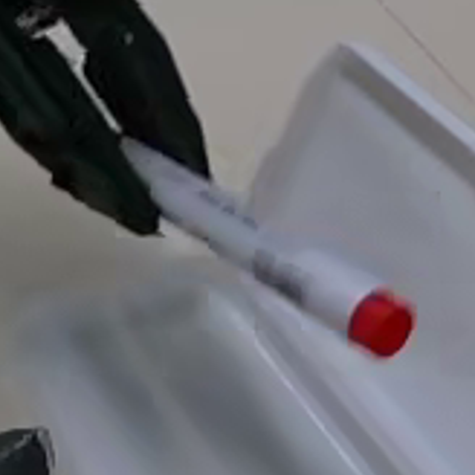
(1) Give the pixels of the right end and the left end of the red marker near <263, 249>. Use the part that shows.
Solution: <407, 341> and <116, 155>
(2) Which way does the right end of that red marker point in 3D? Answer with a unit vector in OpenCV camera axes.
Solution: x=0.65, y=0.42, z=-0.64
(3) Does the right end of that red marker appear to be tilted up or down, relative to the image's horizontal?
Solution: Down
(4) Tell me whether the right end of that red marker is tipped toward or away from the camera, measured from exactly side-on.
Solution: Toward
